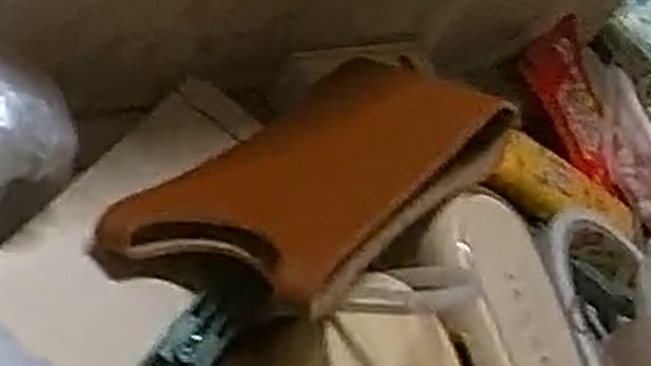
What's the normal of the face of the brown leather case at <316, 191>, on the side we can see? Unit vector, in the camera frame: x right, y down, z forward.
x=0.05, y=-0.88, z=-0.47
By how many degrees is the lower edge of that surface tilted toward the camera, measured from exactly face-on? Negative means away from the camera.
61
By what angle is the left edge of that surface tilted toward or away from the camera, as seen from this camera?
5° toward
